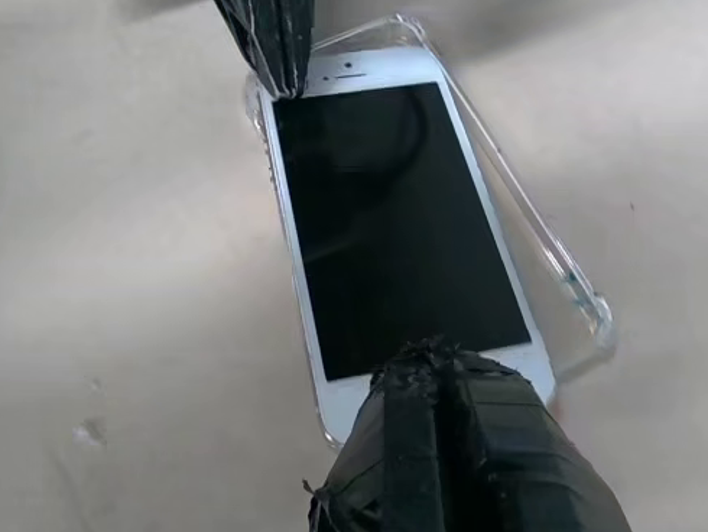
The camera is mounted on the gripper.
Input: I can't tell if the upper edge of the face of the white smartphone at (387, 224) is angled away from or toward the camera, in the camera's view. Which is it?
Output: Away
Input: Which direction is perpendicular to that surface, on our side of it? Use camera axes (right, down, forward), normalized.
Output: x=-0.03, y=-0.41, z=-0.91
